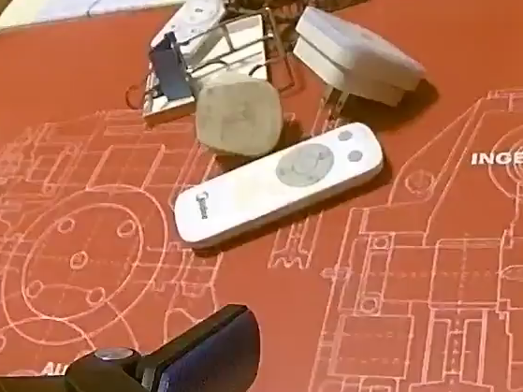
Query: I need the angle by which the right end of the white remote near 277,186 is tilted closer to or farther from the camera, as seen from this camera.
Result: 2° closer
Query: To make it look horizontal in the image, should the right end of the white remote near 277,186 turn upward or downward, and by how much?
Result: turn it 23° down
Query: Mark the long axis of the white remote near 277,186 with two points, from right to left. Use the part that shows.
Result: 379,143 and 176,229
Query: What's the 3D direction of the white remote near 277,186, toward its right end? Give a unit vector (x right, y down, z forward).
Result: (0.92, -0.39, -0.05)
